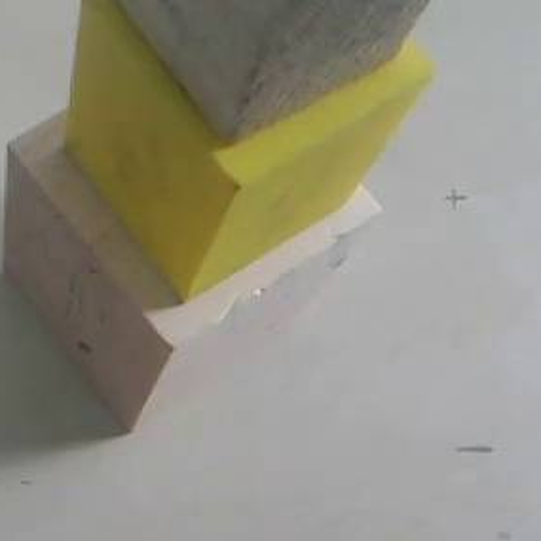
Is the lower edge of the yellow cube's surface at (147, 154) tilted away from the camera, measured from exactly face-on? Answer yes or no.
yes
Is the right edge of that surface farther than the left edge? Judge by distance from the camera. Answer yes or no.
no
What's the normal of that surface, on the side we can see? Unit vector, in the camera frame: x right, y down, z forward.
(-0.73, 0.46, -0.49)
